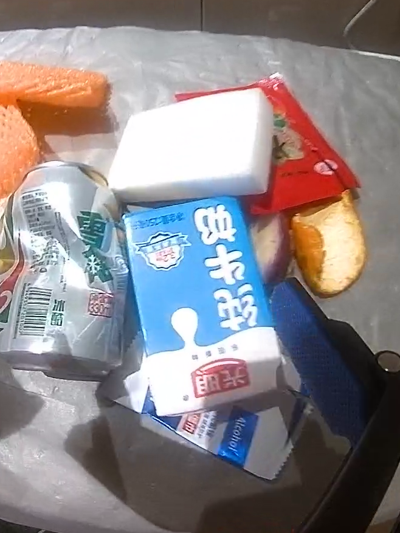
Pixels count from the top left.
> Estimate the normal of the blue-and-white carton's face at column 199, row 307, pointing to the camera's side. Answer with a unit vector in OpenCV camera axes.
[0.05, -0.28, -0.96]
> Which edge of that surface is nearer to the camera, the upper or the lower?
The lower edge.
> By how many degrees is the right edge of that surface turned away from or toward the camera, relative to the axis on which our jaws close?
10° toward the camera.
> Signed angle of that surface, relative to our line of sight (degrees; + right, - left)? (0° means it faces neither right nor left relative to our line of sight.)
3
